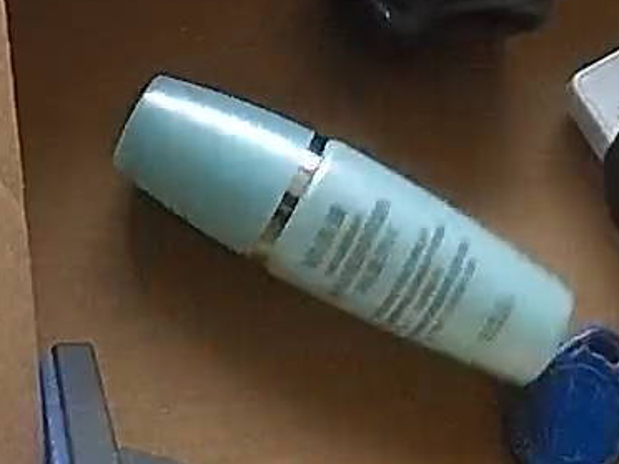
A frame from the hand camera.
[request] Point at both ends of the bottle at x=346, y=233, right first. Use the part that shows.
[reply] x=559, y=352 and x=129, y=115
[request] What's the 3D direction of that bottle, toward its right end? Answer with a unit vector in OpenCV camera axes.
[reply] x=0.88, y=0.48, z=0.03
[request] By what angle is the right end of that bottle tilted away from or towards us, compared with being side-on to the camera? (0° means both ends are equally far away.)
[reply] Away by 4°
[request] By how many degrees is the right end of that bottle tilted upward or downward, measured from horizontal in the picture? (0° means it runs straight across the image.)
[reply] Down by 29°
